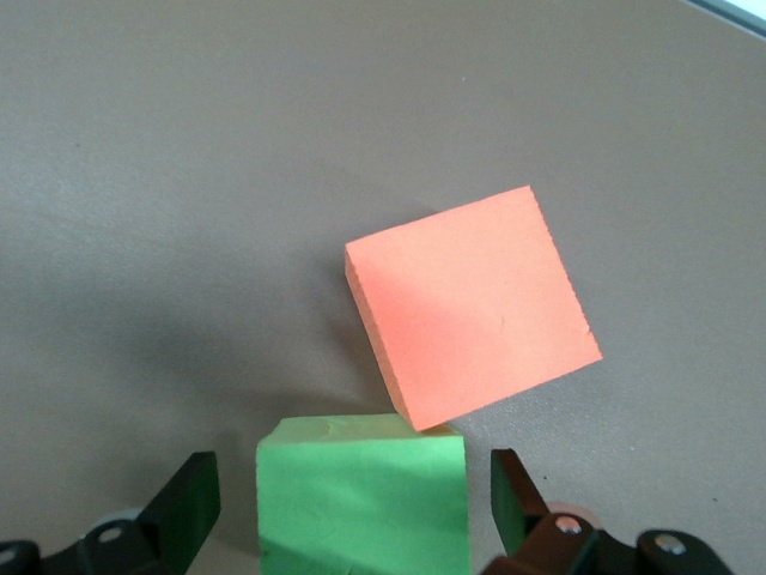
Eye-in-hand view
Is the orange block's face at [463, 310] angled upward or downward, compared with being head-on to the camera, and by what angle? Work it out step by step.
Normal (right, down, forward): [0.06, -0.15, -0.99]
Result: Upward by 6°.
